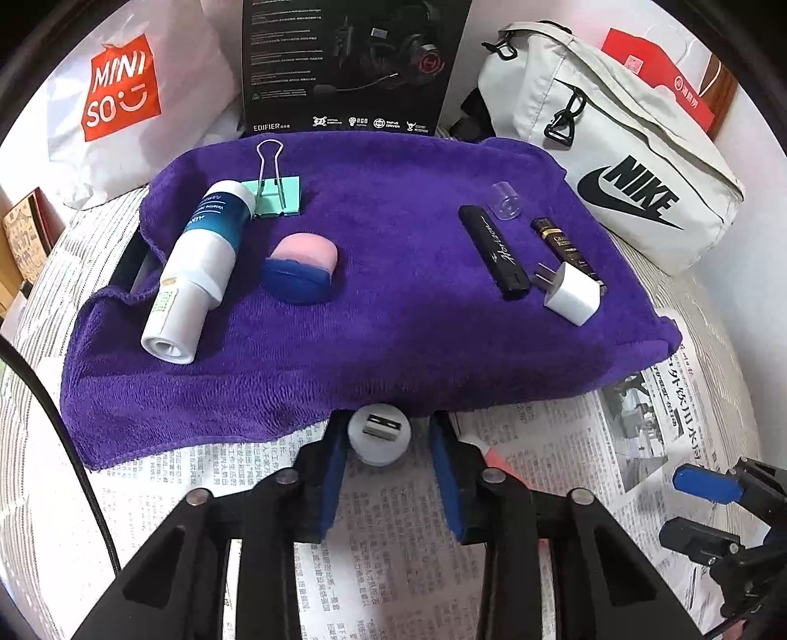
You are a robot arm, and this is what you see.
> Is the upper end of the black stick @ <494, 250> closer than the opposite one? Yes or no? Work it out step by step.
Ends: upper <464, 204>; lower <521, 298>
Axis, lower to upper (right, down, forward): (-0.25, -0.83, 0.50)
Result: no
